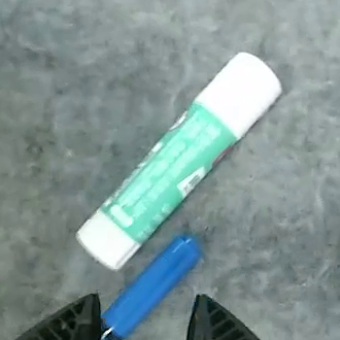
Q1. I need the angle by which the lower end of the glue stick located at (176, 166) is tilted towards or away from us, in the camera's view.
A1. 8 degrees towards us

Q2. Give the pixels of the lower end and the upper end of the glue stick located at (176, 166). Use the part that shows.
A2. (94, 258) and (266, 64)

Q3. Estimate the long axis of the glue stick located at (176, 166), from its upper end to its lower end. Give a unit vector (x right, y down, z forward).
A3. (-0.66, 0.74, -0.11)

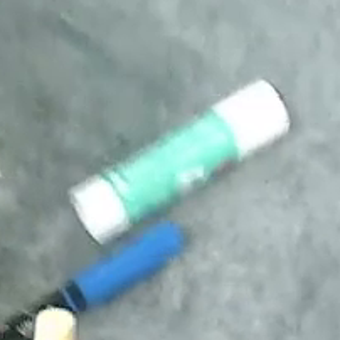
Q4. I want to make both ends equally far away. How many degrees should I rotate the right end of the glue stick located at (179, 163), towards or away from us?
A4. Turn it 18 degrees towards us

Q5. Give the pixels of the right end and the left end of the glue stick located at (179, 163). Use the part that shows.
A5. (281, 99) and (82, 223)

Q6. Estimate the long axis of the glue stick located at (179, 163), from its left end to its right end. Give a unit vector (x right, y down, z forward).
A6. (0.82, -0.50, 0.29)

